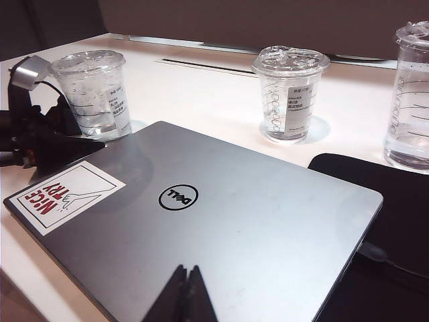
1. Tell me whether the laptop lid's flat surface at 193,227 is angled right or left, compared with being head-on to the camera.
Left
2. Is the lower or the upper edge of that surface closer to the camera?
The lower edge
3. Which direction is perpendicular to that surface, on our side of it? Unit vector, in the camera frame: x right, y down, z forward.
(-0.09, -0.83, -0.55)
